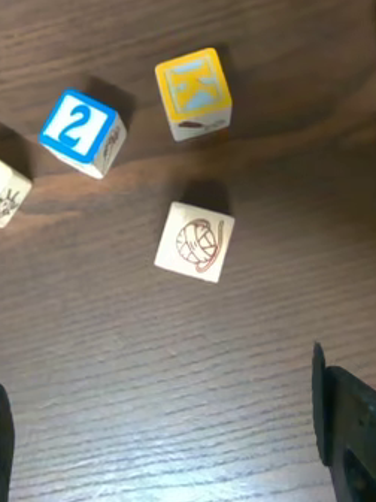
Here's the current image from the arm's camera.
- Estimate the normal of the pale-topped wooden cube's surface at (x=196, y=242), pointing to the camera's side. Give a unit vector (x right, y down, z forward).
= (-0.03, -0.07, -1.00)
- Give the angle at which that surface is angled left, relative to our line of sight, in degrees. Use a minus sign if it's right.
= 1
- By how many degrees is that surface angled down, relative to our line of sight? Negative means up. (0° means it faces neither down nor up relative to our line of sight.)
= -5
